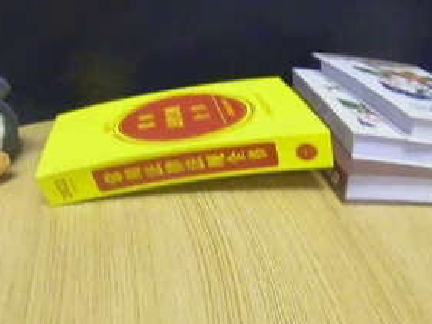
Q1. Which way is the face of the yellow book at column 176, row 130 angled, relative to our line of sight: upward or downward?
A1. Upward.

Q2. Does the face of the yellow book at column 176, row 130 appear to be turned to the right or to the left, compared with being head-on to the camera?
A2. To the left.

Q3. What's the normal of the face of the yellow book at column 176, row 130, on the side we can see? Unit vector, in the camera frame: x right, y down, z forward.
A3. [-0.17, -0.85, -0.49]

